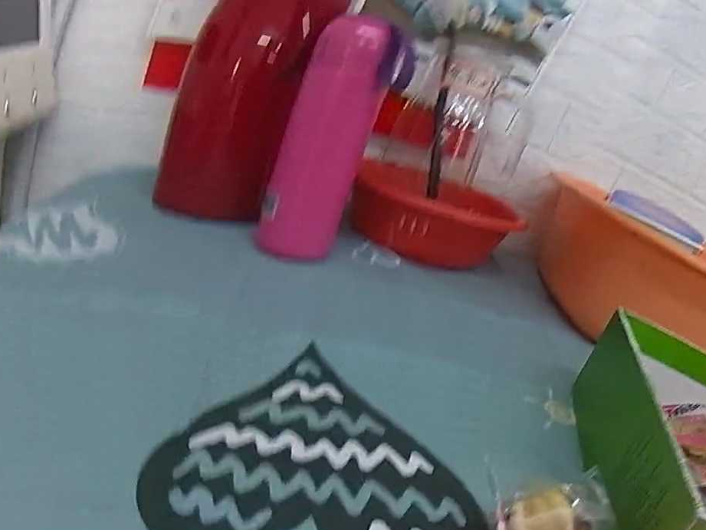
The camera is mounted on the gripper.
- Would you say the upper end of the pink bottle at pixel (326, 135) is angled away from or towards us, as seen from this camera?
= Towards
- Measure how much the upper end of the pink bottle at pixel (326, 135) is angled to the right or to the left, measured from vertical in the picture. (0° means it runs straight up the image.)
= Right by 21°
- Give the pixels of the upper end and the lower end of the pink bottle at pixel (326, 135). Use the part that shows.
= (376, 17) and (286, 257)
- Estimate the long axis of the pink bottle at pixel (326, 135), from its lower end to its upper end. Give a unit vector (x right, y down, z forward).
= [0.29, -0.89, -0.35]
